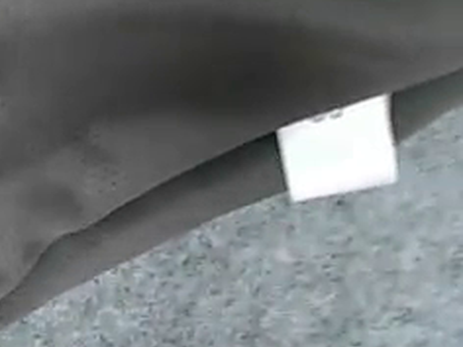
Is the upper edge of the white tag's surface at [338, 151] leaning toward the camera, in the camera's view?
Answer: Yes
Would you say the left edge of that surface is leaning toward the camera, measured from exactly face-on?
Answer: Yes
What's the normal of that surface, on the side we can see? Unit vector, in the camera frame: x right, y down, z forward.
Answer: [0.39, 0.50, -0.77]
